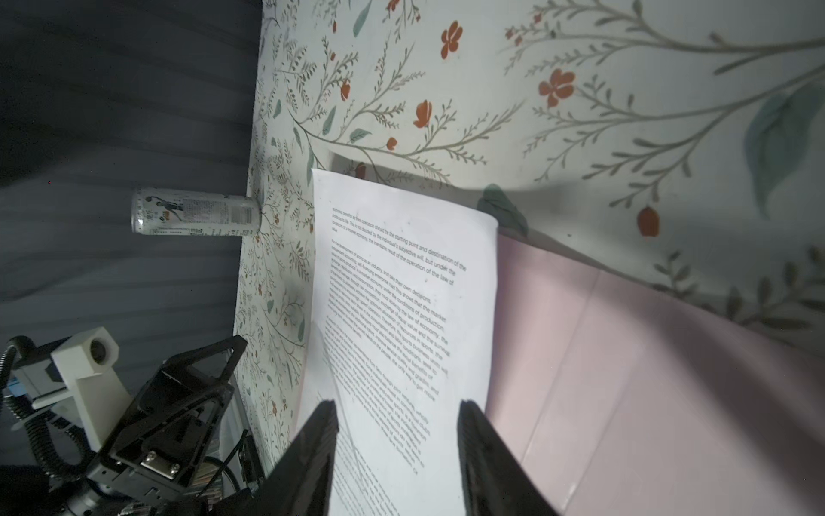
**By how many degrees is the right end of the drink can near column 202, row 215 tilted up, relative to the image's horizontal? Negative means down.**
-3

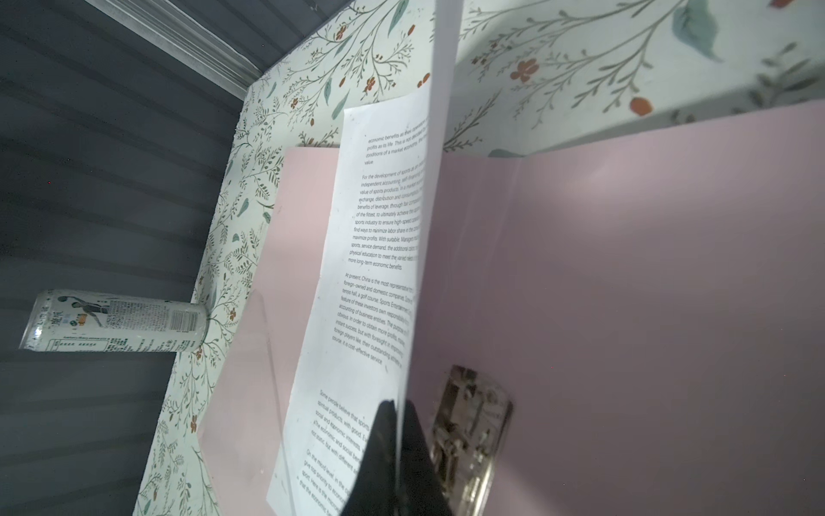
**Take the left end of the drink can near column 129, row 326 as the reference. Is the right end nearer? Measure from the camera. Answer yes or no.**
No.

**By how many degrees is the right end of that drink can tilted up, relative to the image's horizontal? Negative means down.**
-4

